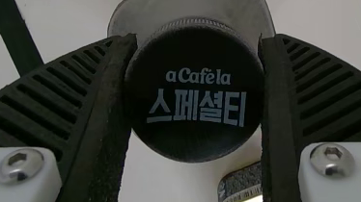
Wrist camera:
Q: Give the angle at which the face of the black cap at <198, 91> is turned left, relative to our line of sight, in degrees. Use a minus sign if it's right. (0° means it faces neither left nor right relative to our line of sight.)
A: 5
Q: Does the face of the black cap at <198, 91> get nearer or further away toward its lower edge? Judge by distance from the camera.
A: Further away.
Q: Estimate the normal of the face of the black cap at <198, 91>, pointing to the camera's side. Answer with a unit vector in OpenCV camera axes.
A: [-0.12, 0.29, -0.95]
